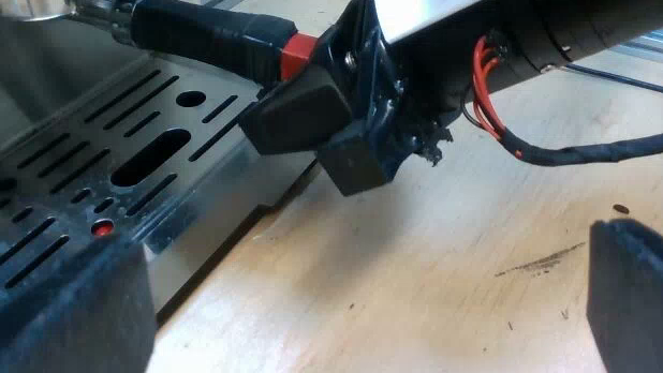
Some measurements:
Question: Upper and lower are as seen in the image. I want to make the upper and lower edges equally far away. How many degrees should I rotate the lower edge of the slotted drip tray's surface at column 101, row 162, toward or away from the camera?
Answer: Turn it 52 degrees away from the camera.

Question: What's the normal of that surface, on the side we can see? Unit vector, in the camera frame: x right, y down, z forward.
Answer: (0.00, -0.74, -0.67)

